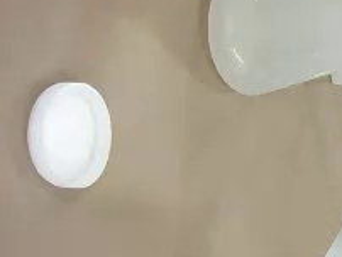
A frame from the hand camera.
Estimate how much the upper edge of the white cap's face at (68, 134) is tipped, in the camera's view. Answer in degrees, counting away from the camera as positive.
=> -1
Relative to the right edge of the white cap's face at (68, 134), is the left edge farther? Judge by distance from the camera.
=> no
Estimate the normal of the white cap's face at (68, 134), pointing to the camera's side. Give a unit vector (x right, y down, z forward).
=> x=0.79, y=0.01, z=-0.61
